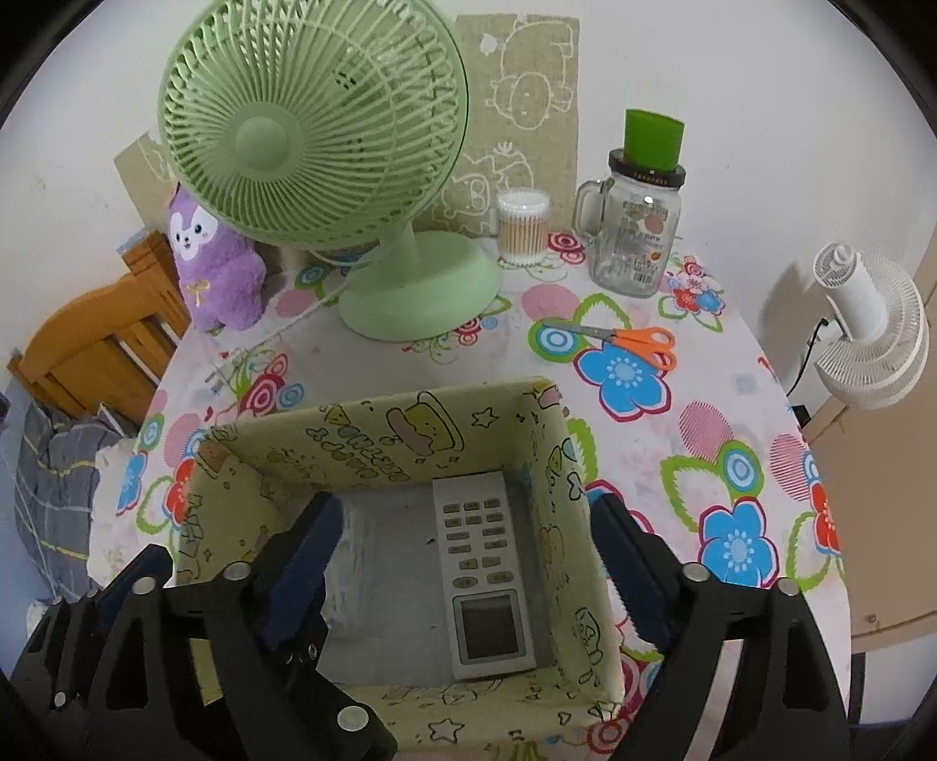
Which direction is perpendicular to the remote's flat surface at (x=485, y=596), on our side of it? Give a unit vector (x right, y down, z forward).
(-0.06, -0.61, -0.79)

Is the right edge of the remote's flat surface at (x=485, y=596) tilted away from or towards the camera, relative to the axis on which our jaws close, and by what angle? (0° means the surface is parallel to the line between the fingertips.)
Towards by 4°

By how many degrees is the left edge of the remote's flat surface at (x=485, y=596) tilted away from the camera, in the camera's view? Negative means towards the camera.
1

